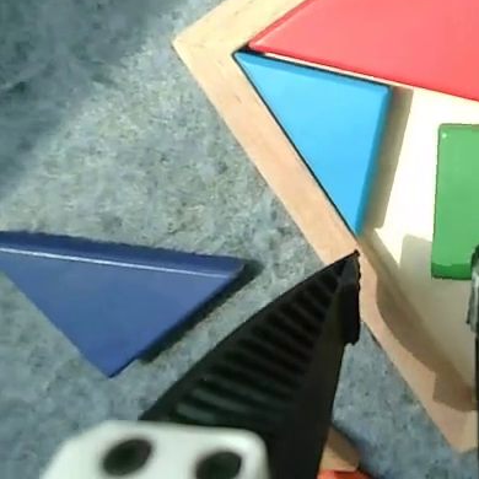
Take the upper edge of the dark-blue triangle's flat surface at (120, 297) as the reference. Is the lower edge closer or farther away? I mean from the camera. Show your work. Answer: Normal (right, down, forward): x=-0.34, y=0.33, z=-0.88
Result: farther away
